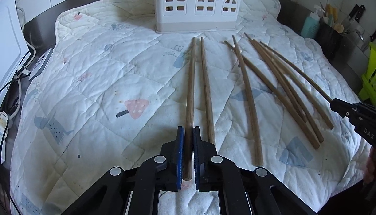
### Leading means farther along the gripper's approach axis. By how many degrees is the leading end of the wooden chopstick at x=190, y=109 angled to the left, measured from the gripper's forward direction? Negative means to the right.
-3

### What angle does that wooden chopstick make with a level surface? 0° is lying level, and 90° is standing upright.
1°.

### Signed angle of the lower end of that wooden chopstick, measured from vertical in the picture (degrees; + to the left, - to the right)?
3

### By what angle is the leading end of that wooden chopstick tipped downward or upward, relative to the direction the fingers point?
32° up.

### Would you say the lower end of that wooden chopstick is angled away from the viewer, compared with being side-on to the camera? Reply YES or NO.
NO

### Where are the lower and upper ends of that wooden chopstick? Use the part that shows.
x=186, y=180 and x=193, y=37

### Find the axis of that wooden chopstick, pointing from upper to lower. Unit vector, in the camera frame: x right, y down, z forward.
(-0.05, 0.79, -0.61)

